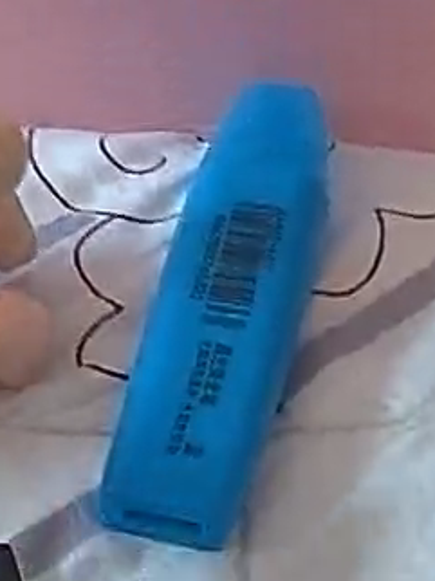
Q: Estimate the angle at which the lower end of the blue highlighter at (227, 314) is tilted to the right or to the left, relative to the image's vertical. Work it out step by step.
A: Ends: lower (158, 543); upper (284, 82)
Result: 15° left.
